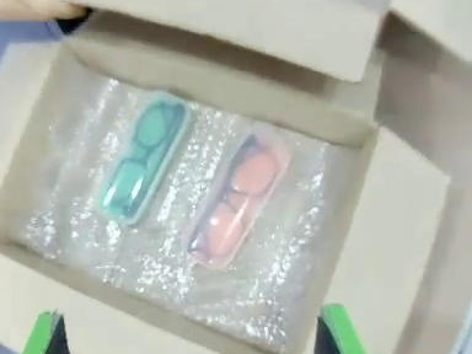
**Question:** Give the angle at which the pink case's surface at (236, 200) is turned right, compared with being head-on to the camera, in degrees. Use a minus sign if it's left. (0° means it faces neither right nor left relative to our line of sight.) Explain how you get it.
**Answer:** Normal (right, down, forward): (-0.10, -0.20, -0.97)
Result: -6

